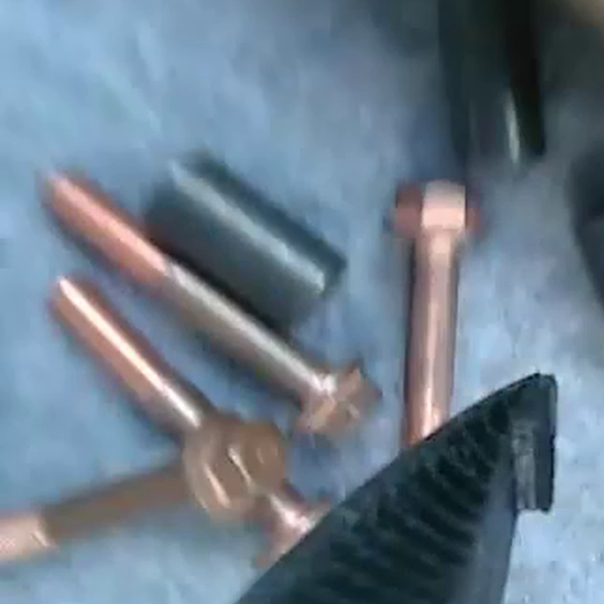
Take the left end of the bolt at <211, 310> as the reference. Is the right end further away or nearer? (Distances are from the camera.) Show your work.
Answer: Ends: right <360, 423>; left <43, 183>
Axis, left to right (right, down, forward): (0.76, 0.62, -0.22)
Result: nearer
